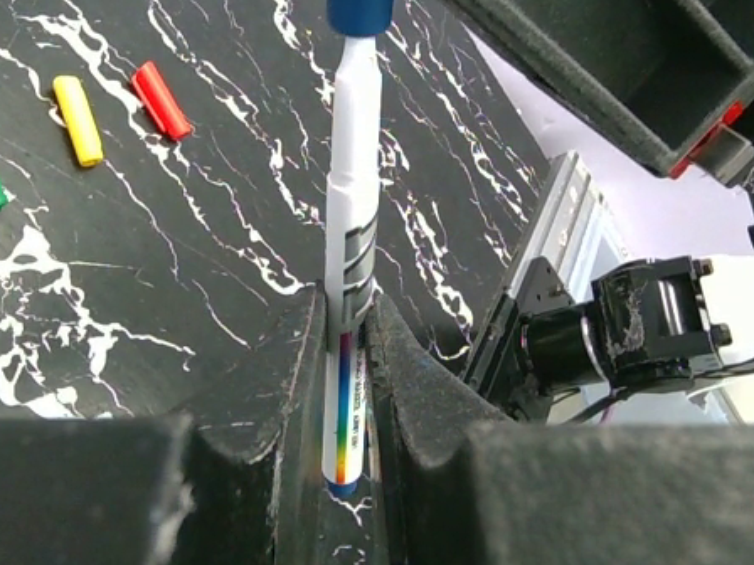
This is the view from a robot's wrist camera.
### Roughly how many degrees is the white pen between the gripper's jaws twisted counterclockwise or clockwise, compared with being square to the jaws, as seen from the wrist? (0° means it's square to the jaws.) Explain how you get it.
Ends: upper (364, 37); lower (338, 495)
Axis, lower to upper (right, down, forward): (0.07, -0.81, -0.58)
Fingers: (-0.01, -0.82, 0.58)
Result: Clockwise by 3°.

